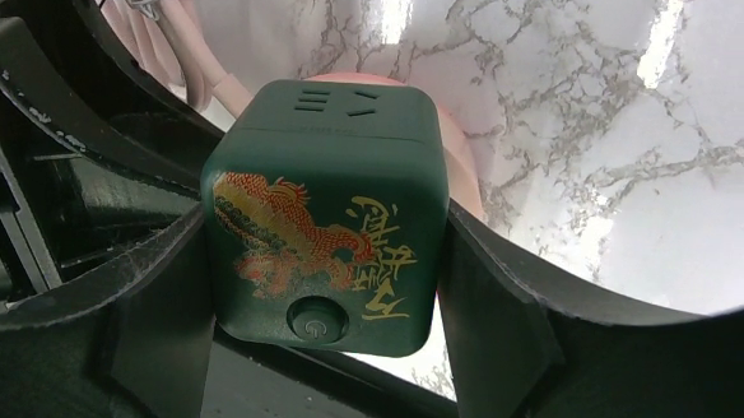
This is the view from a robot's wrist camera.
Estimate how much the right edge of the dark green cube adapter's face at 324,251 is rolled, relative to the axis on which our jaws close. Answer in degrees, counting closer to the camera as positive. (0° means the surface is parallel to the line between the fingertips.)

5

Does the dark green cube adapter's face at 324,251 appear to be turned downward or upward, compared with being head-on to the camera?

Down

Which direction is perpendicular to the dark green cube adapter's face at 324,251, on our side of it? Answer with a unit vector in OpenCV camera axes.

[-0.01, 0.55, -0.83]

